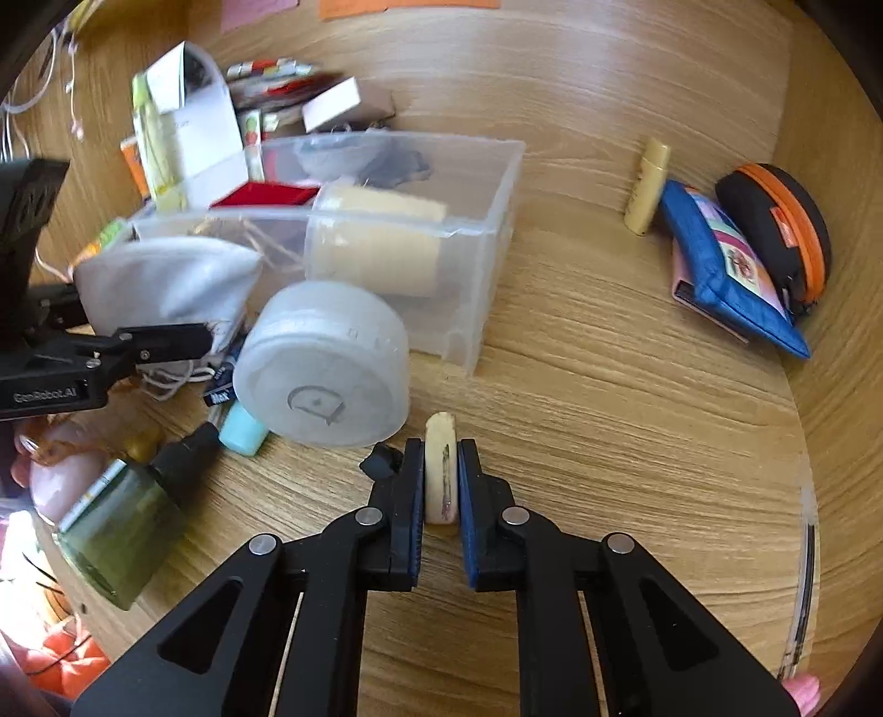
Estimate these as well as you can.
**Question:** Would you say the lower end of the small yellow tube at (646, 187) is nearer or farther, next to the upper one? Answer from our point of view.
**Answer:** Farther.

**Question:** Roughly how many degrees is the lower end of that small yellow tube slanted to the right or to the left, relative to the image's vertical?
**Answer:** To the left by 15 degrees.

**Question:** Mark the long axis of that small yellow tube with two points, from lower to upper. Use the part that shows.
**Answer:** (632, 234) and (658, 140)

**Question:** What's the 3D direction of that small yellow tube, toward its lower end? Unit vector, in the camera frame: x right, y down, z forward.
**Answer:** x=0.01, y=0.65, z=0.76

